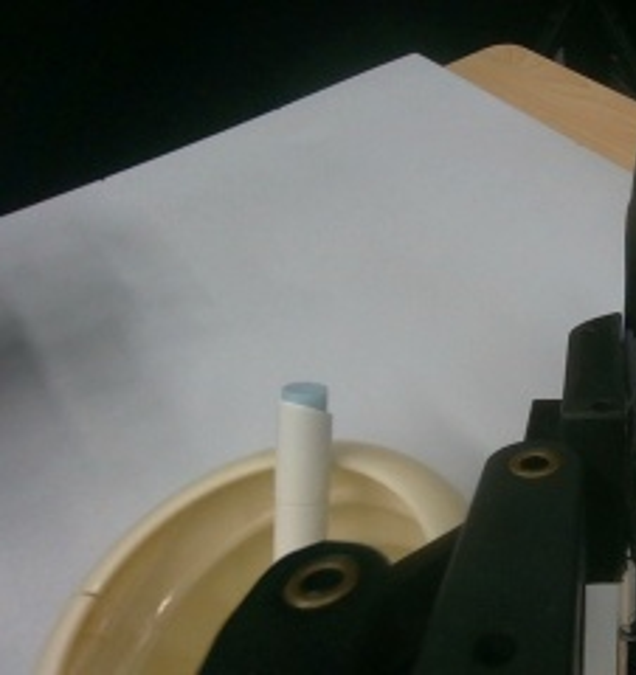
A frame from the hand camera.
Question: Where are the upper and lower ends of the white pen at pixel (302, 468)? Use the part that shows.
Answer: (304, 383) and (299, 556)

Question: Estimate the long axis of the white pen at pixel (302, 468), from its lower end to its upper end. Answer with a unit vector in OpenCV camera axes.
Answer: x=0.03, y=-0.98, z=-0.21

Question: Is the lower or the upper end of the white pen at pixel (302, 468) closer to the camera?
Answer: upper

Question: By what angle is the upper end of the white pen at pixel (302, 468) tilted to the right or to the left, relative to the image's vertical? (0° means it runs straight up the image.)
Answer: 2 deg right

